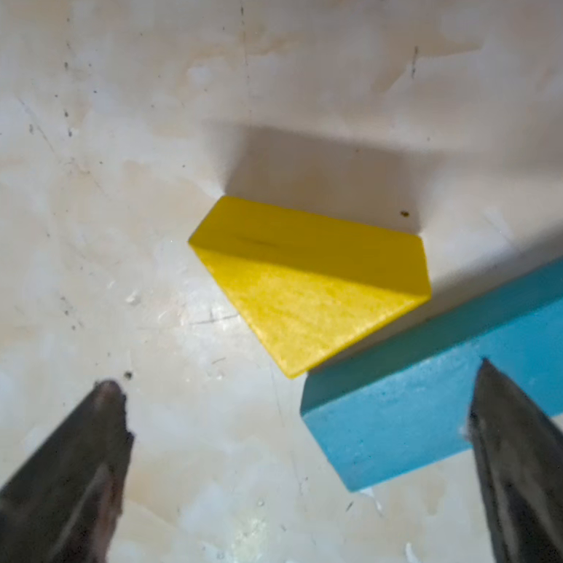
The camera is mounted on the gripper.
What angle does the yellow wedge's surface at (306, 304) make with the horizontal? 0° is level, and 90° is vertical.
1 degree.

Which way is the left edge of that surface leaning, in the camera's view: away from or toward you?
Away.

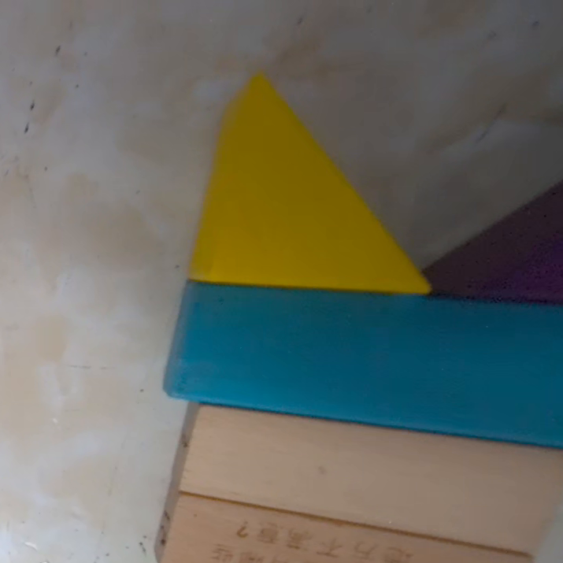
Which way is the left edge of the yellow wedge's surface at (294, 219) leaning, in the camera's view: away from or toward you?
Toward.

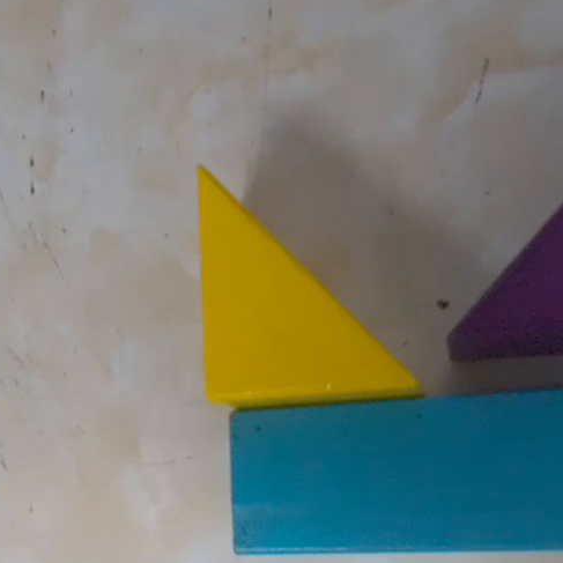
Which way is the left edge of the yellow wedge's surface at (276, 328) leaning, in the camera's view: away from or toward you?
Away.

